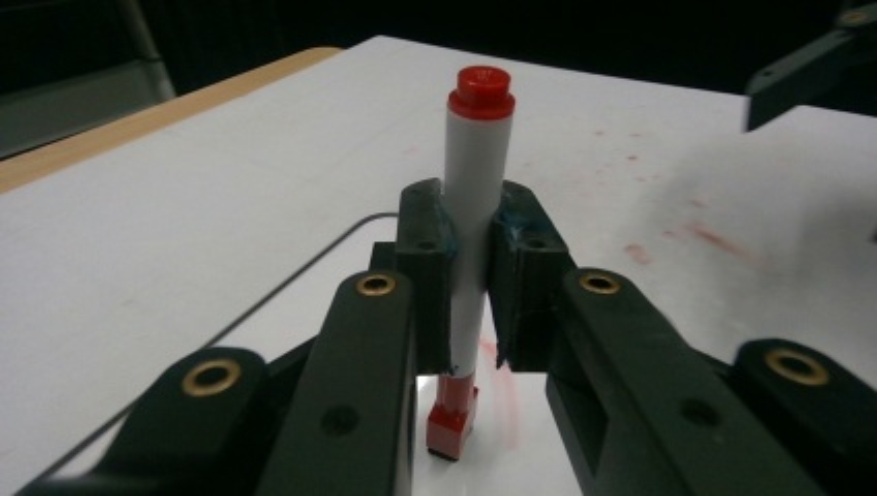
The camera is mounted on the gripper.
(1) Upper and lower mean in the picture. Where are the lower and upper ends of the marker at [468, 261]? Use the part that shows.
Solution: [453, 459] and [483, 66]
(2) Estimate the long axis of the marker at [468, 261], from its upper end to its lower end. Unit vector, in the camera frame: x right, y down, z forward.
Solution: (-0.03, 0.86, 0.50)
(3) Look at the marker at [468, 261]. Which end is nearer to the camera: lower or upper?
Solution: upper
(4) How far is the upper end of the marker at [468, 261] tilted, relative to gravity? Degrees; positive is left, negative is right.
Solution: -1
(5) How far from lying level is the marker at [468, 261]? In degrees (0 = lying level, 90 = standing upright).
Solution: 80 degrees
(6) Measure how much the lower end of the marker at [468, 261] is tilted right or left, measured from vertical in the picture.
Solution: left by 4 degrees
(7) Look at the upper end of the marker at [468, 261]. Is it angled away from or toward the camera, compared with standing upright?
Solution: away
